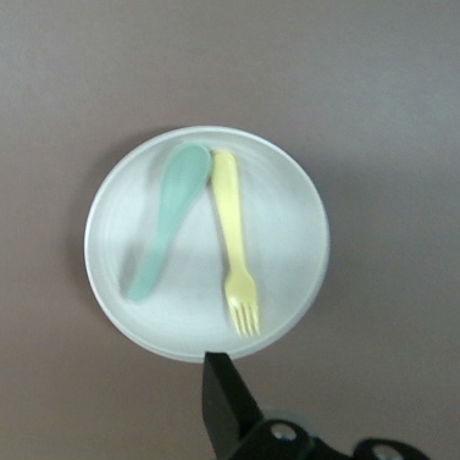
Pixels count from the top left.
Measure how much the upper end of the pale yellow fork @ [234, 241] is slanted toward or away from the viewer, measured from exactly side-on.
19 degrees toward

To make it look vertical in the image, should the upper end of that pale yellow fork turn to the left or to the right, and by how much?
Turn it 8 degrees right

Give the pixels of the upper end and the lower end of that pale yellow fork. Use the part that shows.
[221, 150] and [247, 335]

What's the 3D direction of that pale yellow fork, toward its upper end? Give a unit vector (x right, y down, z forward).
(-0.13, -0.95, -0.30)

